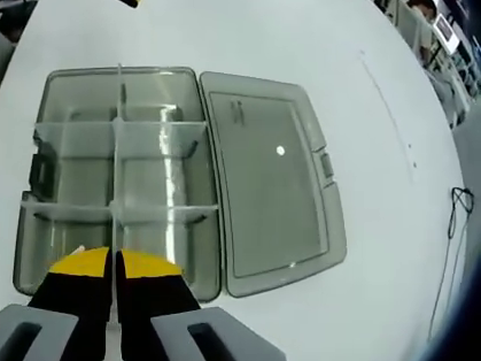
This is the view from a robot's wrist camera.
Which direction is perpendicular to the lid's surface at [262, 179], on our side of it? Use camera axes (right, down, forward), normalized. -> x=0.44, y=-0.31, z=-0.84
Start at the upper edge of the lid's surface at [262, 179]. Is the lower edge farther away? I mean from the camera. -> nope
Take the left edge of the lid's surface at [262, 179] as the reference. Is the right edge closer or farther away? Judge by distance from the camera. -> farther away
